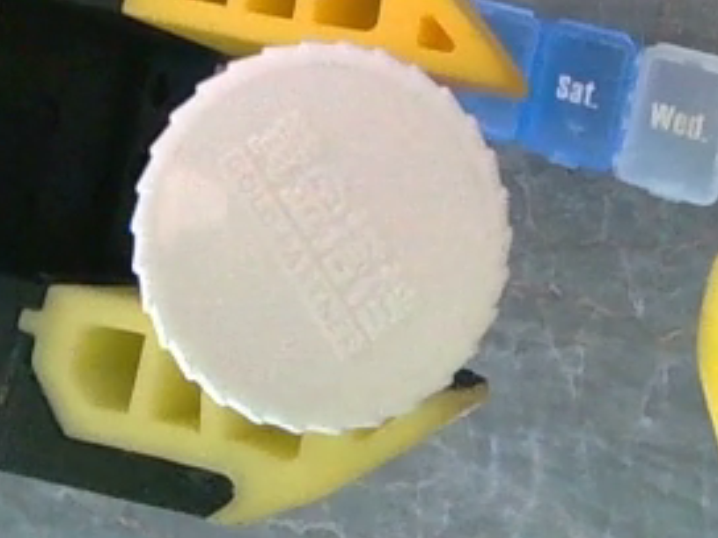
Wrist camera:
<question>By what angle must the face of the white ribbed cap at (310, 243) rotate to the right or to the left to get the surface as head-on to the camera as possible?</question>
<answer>Turn it 1° to the left.</answer>
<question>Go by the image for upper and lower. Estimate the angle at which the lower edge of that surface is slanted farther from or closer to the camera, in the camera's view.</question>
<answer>7° farther from the camera.</answer>
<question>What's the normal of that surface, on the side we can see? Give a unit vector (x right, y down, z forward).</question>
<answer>x=0.06, y=0.14, z=-0.99</answer>
